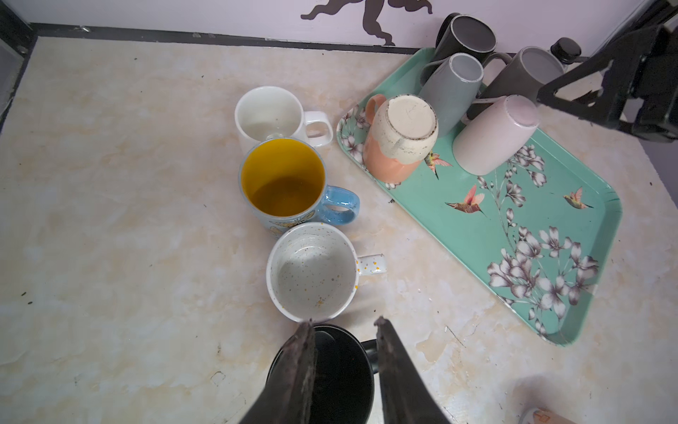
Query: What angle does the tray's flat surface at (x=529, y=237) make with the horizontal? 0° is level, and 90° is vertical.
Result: 0 degrees
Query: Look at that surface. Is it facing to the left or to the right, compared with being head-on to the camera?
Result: right
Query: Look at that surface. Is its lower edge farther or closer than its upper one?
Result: closer
